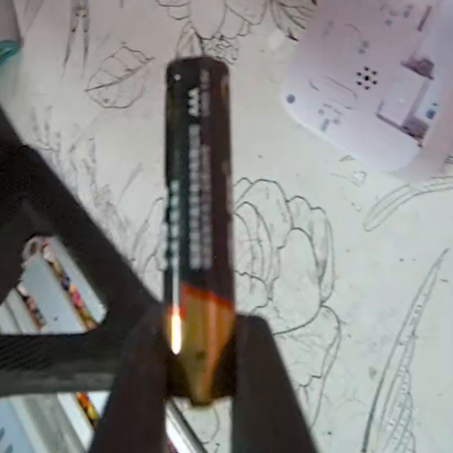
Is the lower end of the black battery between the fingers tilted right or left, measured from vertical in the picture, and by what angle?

0°.

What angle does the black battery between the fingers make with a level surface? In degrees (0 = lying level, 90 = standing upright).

4°.

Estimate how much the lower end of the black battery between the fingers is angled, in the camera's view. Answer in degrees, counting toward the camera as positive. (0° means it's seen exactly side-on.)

8

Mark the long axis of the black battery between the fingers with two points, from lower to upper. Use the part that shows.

(197, 406) and (197, 57)

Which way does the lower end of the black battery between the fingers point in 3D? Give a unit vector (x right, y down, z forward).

x=0.01, y=0.99, z=-0.12

